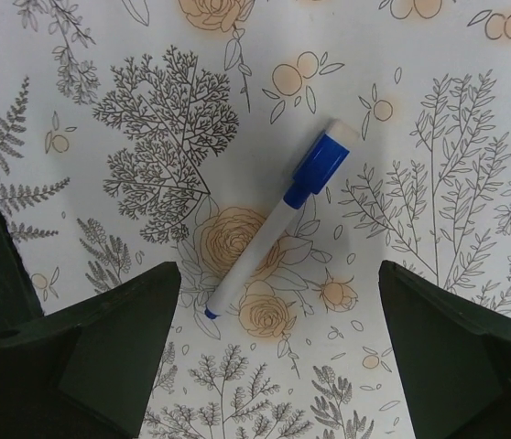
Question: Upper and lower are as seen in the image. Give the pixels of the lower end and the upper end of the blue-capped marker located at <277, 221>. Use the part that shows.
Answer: <207, 316> and <348, 126>

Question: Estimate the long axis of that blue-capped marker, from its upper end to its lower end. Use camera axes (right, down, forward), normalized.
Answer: x=-0.54, y=0.76, z=0.37

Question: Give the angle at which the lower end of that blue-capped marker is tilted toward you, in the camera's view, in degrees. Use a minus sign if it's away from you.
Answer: -22

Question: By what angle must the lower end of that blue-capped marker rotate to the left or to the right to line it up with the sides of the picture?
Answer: turn it to the right by 37°

